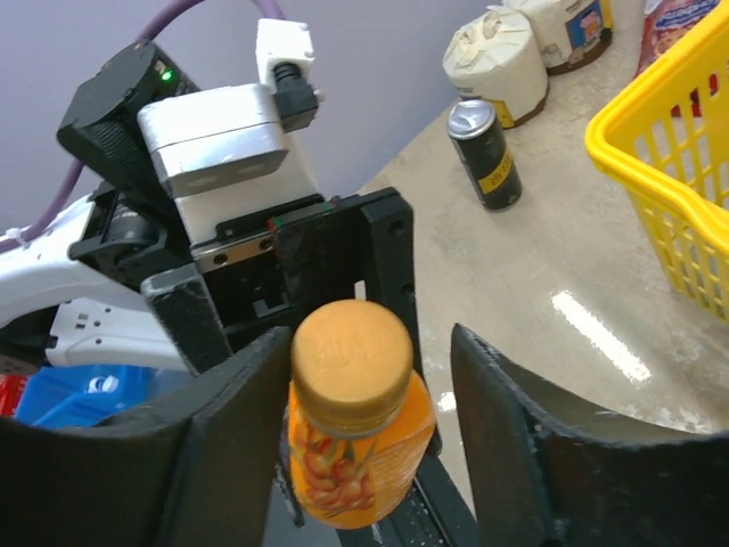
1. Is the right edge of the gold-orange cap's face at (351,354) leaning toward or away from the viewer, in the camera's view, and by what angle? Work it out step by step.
Normal (right, down, forward): [0.01, -0.61, -0.79]
Result: toward by 1 degree
